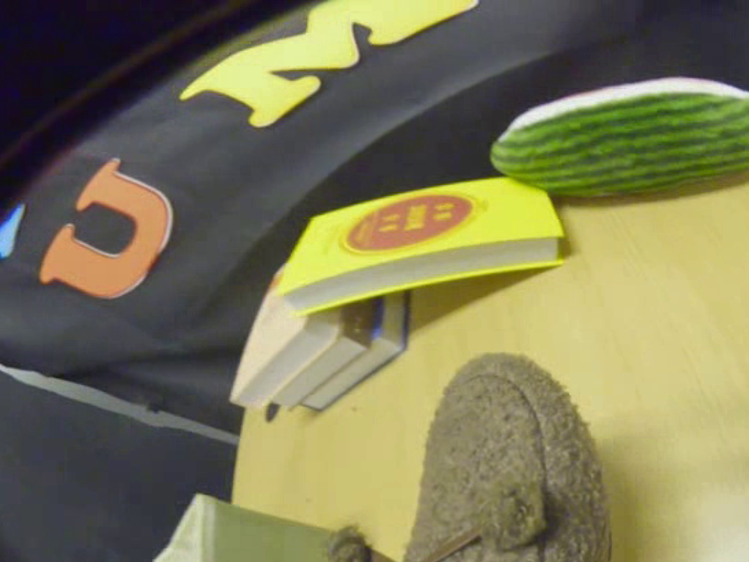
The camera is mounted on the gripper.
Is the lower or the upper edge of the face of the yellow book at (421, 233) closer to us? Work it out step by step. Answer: Normal (right, down, forward): (-0.31, -0.76, -0.57)
Result: the lower edge
